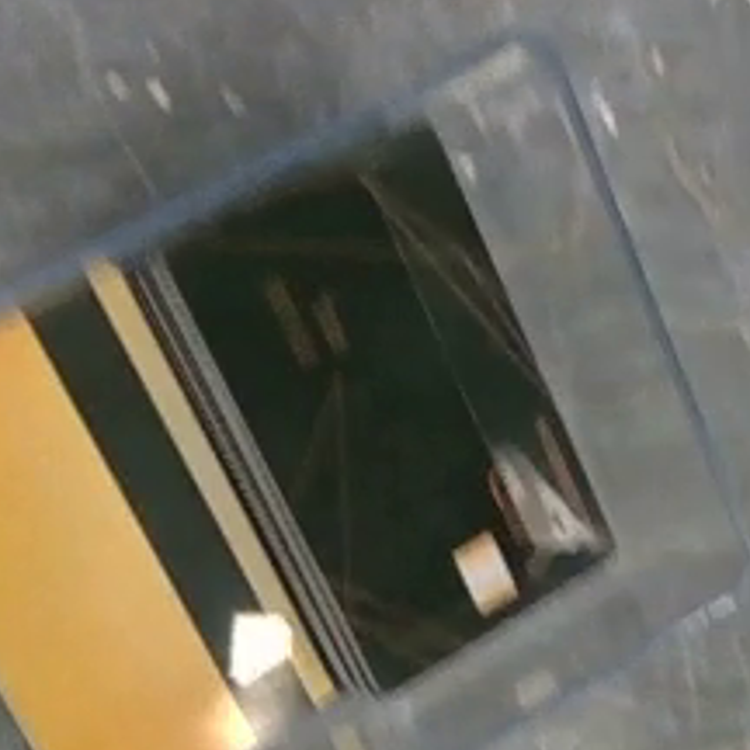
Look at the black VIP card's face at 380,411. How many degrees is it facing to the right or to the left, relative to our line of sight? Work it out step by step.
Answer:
Normal (right, down, forward): x=0.36, y=-0.07, z=-0.93
Result: 21° to the right.
